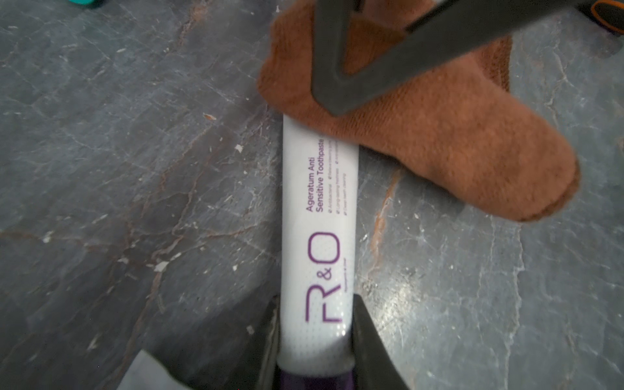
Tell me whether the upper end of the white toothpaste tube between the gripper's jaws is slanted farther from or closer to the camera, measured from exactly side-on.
Farther
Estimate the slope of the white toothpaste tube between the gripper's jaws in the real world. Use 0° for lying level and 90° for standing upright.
1 deg
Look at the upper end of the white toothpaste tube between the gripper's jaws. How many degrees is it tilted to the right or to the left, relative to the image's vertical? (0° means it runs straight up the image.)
Right by 3 deg
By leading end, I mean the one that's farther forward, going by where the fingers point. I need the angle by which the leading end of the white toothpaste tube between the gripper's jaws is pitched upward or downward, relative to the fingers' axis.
Up by 42 deg
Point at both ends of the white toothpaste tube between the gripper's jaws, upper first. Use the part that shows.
x=325, y=115 and x=313, y=377
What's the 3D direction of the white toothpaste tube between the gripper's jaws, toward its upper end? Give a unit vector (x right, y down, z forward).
x=0.06, y=-0.94, z=0.35
